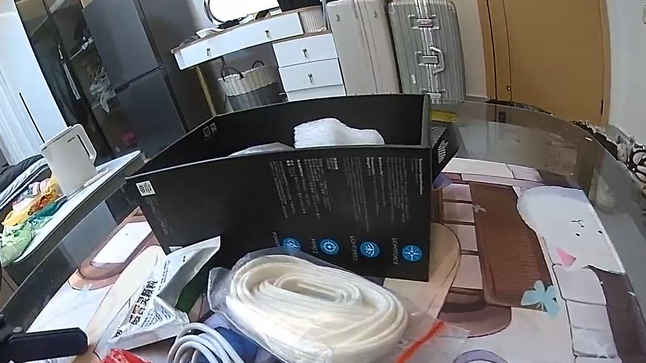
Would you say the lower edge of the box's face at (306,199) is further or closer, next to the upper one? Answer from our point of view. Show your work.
Normal (right, down, forward): x=-0.27, y=0.44, z=-0.85
Result: Further.
